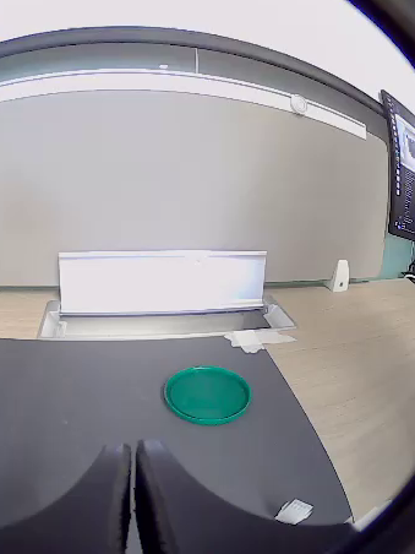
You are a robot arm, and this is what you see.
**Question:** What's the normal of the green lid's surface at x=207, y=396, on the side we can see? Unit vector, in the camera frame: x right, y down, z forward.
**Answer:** x=0.09, y=-0.92, z=-0.38

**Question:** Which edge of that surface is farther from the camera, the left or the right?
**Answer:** right

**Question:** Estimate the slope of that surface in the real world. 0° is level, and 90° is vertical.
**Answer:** 1 degree

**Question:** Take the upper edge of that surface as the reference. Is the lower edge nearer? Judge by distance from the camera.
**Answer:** yes

